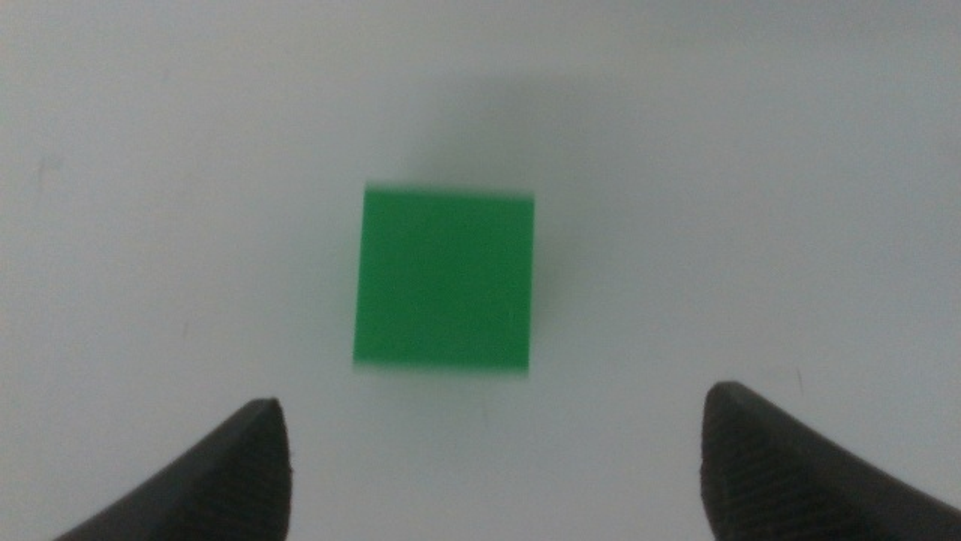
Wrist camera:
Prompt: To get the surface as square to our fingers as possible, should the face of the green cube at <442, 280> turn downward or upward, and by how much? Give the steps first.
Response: Normal (right, down, forward): [0.10, -0.11, -0.99]
Fingers: [0.00, -0.36, 0.93]
Result: Turn it 27° down

